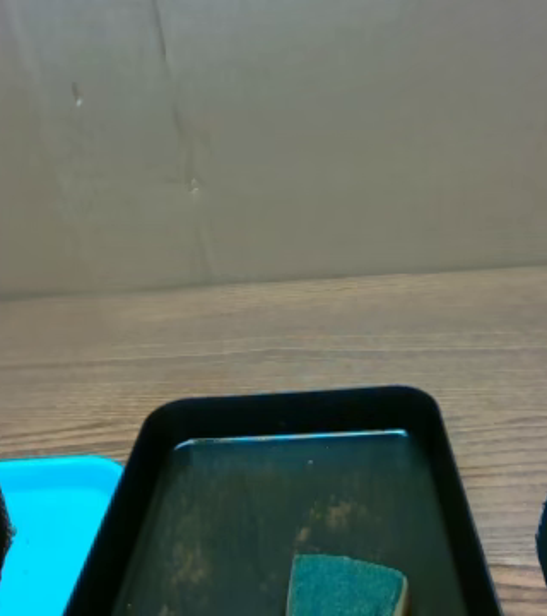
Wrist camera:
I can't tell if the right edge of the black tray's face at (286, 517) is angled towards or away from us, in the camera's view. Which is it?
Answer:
towards
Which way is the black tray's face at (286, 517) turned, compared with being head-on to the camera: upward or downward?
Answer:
up
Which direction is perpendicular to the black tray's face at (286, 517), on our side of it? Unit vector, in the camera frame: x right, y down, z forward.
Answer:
x=-0.12, y=-0.88, z=-0.45
